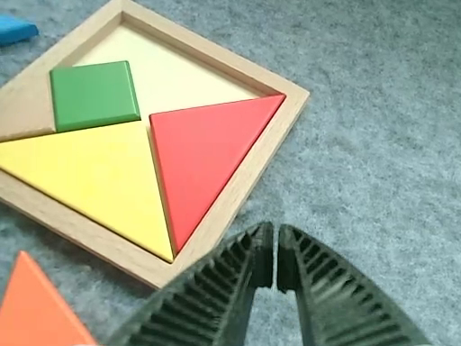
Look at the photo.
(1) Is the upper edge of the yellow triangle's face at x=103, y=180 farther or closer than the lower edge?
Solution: farther
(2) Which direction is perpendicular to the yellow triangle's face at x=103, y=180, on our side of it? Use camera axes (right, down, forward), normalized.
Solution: [0.05, -0.46, -0.89]
